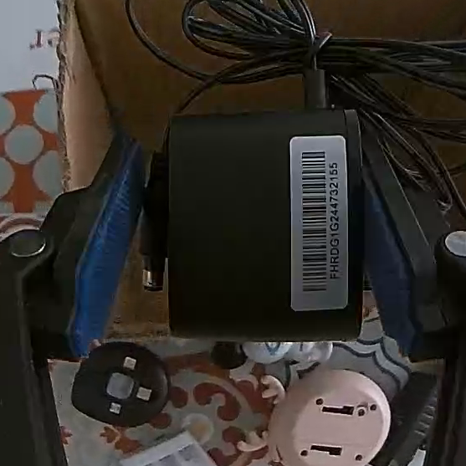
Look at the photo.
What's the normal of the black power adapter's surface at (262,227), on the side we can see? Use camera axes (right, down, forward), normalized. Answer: (-0.09, 0.04, -1.00)
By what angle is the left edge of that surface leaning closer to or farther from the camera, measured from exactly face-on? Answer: farther from the camera by 2 degrees
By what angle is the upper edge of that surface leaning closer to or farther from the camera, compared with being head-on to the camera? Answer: closer to the camera by 2 degrees
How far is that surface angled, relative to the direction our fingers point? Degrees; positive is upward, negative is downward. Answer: 37
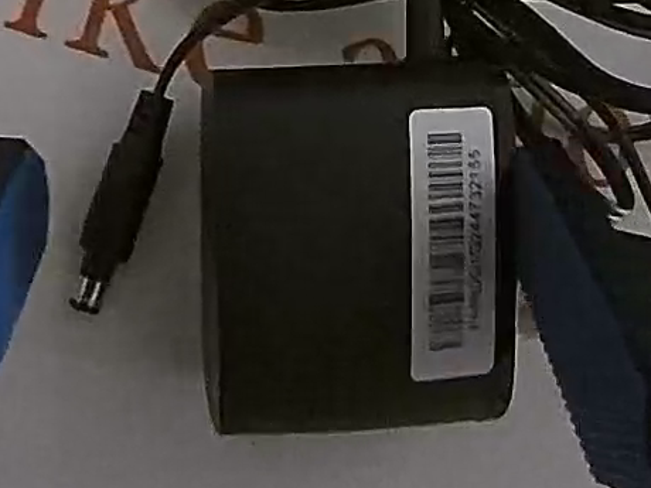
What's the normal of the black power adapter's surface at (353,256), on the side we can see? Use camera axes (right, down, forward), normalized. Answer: (0.09, 0.12, -0.99)
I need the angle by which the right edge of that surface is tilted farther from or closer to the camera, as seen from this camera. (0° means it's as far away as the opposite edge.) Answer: farther from the camera by 7 degrees
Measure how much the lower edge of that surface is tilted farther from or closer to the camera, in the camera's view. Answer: farther from the camera by 8 degrees
